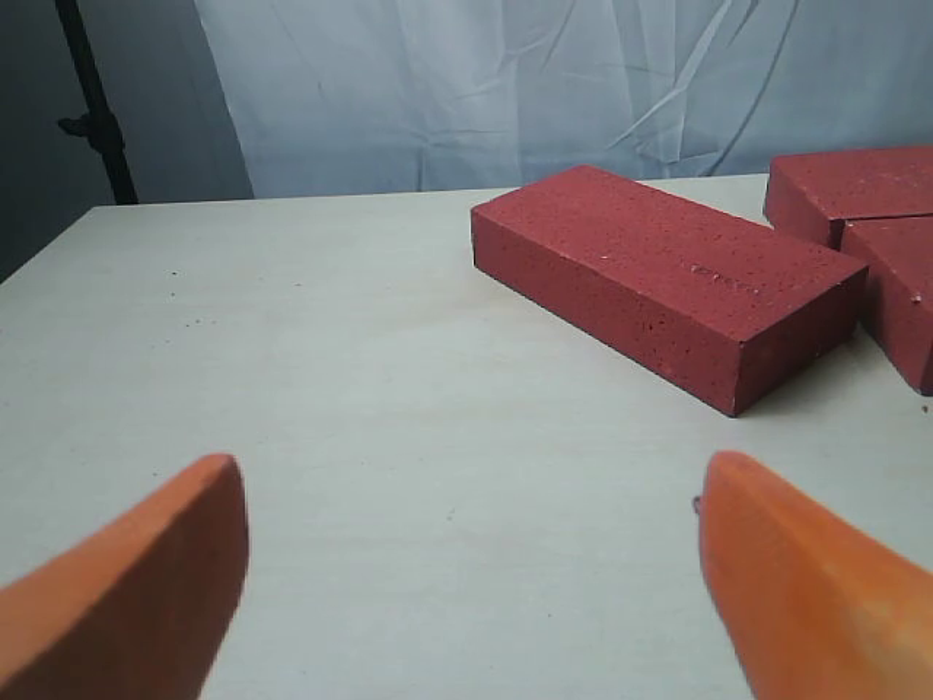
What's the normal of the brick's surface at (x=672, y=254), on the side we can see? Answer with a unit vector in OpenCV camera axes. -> x=-0.10, y=-0.81, z=-0.57
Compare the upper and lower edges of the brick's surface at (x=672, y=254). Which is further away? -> The upper edge
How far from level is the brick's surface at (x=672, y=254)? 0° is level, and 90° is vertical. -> 1 degree
